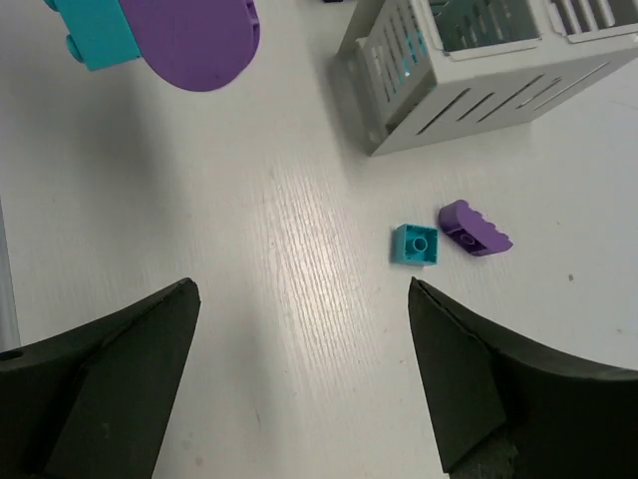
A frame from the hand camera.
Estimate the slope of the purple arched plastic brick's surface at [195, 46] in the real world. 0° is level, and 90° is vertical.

40 degrees

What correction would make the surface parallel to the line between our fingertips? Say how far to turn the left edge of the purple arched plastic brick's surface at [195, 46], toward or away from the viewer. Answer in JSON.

{"turn": "away", "degrees": 4}

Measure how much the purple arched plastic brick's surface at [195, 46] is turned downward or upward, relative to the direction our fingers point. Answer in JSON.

{"direction": "up", "degrees": 20}

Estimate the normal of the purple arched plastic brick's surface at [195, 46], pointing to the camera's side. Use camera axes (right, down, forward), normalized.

[0.07, 0.50, -0.86]

